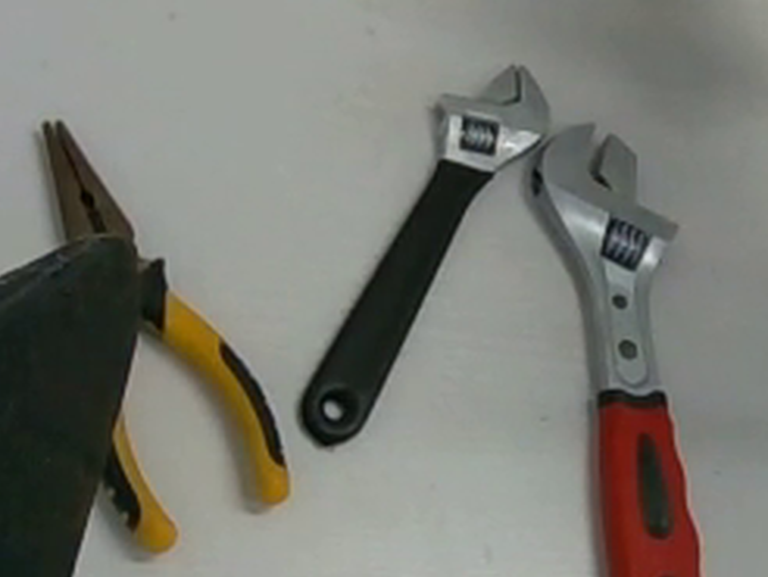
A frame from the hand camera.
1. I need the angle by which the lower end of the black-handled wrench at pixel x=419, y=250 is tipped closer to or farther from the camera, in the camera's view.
Closer to the camera by 31 degrees.
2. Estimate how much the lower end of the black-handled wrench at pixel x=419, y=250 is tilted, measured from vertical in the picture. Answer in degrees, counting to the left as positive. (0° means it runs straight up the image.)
29
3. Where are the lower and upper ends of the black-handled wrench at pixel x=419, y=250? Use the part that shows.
x=312, y=440 and x=521, y=67
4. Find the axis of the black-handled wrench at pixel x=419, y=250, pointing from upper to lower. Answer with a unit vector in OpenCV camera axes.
x=-0.43, y=0.77, z=-0.47
